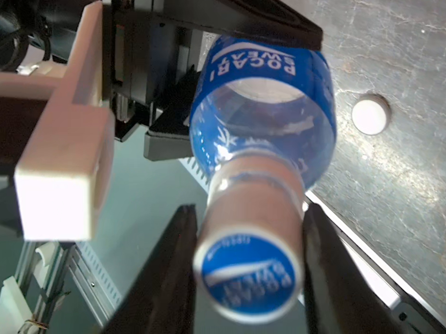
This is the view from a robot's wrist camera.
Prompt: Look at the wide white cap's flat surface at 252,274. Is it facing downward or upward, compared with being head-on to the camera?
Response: down

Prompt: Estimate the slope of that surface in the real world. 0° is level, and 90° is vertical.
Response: 27°

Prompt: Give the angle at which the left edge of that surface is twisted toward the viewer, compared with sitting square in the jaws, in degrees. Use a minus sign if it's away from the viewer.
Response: -5

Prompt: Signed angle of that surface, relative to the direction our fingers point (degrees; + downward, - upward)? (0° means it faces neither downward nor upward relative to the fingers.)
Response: -18

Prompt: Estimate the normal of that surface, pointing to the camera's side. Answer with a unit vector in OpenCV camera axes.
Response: [-0.16, 0.47, -0.87]

